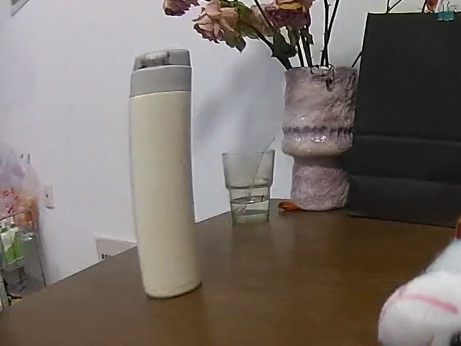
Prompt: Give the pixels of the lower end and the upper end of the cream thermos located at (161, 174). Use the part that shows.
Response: (171, 298) and (167, 49)

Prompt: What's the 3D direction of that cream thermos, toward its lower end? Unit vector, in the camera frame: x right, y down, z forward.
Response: (0.02, 0.99, 0.12)

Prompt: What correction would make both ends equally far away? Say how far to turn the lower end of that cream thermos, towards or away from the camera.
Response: turn it towards the camera by 7 degrees

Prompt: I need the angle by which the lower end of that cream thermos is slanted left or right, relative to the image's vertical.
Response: right by 1 degree

